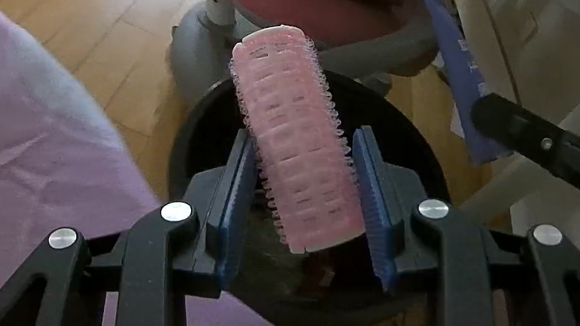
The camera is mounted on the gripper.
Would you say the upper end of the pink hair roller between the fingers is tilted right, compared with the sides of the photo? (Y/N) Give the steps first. Ends: upper x=264, y=29; lower x=332, y=248
Result: N
